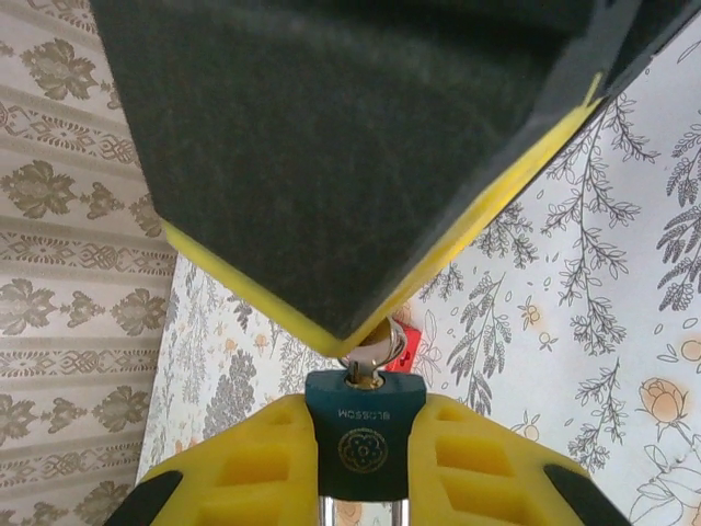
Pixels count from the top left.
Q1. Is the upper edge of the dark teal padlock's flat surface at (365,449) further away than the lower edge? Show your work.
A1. Normal (right, down, forward): x=-0.01, y=0.16, z=-0.99
Result: no

